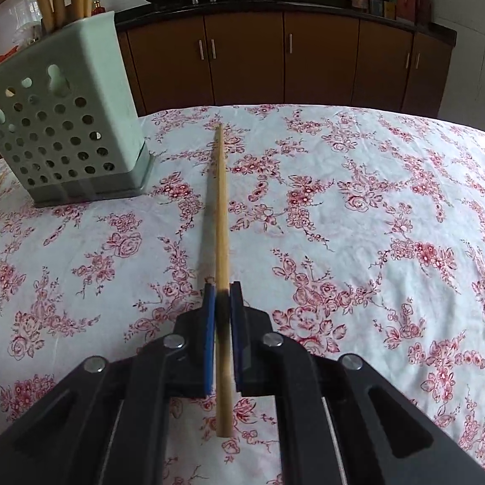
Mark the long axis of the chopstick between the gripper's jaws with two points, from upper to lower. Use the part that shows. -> (x=221, y=124) and (x=224, y=437)
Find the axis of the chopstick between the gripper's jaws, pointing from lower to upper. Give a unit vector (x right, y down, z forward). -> [-0.06, -0.79, 0.61]
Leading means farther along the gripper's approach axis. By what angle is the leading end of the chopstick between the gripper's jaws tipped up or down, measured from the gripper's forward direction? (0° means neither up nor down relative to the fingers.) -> Up by 34°.
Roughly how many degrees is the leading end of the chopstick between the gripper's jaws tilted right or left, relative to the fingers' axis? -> Left by 1°.
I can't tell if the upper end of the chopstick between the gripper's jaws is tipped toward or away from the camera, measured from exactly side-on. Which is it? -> Away from the camera.
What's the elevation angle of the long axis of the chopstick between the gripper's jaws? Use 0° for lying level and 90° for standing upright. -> 1°.
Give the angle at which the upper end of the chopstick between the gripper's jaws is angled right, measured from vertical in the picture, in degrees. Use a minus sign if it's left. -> -1
